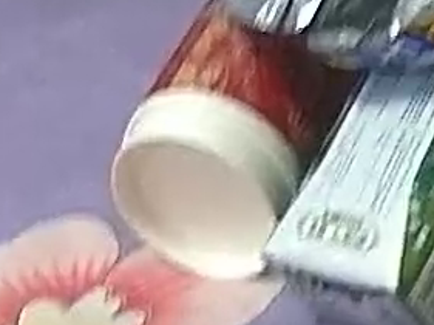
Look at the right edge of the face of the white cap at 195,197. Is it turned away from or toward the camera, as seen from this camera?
Toward the camera
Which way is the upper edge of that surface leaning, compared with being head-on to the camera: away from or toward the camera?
Toward the camera
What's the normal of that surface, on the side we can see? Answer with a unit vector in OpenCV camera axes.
(-0.42, 0.67, -0.61)
